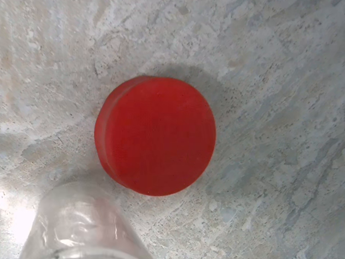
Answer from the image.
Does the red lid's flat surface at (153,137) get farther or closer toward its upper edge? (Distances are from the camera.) closer
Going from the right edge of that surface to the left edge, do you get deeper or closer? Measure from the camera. closer
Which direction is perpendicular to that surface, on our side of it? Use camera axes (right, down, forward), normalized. x=0.34, y=0.11, z=-0.93
